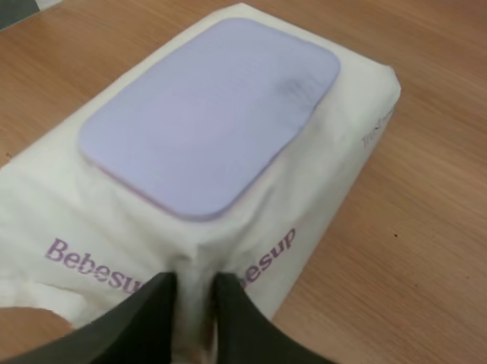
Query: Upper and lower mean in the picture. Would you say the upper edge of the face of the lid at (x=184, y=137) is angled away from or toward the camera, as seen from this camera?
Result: away from the camera
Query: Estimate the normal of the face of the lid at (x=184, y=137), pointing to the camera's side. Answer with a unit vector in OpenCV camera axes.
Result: (0.13, -0.47, -0.87)
